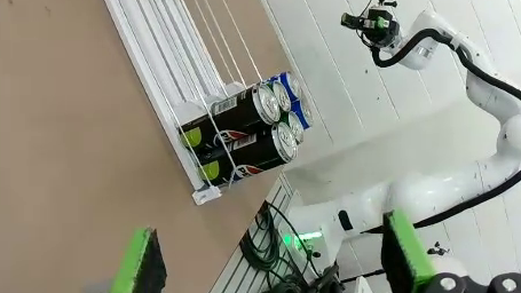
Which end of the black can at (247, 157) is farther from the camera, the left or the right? Left
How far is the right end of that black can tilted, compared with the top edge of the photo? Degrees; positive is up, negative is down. 23
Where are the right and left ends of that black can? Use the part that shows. (294, 137) and (200, 177)
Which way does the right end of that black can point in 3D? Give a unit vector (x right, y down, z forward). x=0.85, y=-0.36, z=-0.39
